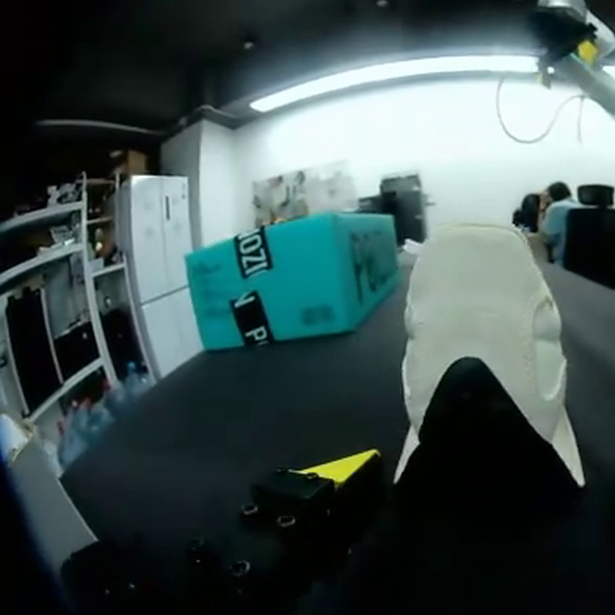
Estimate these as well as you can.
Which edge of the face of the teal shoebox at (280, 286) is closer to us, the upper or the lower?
the upper edge

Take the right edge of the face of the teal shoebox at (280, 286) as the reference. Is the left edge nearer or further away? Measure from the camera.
further away

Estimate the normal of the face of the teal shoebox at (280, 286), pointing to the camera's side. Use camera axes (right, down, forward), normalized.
x=-0.40, y=0.28, z=-0.87

